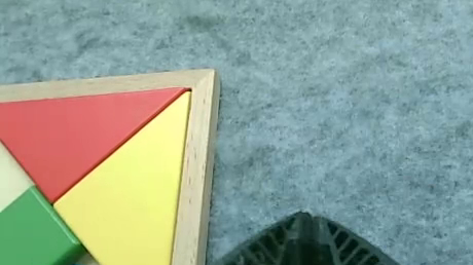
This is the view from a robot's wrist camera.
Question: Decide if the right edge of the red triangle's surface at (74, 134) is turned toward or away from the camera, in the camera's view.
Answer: toward the camera

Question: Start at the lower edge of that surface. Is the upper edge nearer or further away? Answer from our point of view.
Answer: further away

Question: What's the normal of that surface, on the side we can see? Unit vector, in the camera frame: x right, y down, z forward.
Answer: [-0.29, -0.46, -0.84]

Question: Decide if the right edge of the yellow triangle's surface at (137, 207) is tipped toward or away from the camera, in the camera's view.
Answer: toward the camera

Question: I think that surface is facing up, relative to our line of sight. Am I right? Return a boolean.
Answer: true

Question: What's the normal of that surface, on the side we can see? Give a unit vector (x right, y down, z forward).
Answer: [-0.27, -0.45, -0.85]

